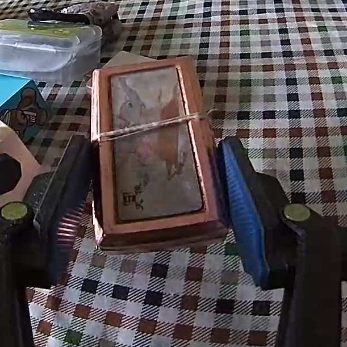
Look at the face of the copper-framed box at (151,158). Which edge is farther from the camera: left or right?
left
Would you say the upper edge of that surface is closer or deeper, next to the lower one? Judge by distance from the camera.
deeper
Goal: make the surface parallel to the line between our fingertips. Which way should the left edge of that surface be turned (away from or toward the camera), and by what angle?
turn it toward the camera by 8 degrees
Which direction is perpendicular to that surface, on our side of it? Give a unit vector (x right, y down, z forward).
x=-0.08, y=-0.39, z=-0.92
